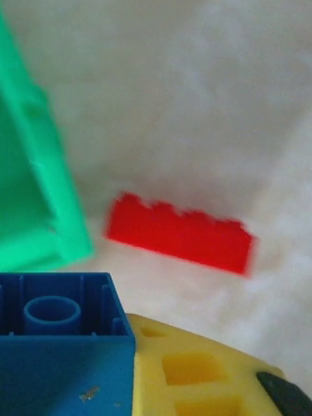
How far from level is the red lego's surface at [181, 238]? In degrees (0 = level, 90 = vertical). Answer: 1°
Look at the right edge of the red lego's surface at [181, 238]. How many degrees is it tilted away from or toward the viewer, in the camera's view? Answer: Away by 15°
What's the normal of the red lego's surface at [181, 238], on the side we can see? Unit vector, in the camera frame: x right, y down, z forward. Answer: x=0.19, y=-0.06, z=-0.98
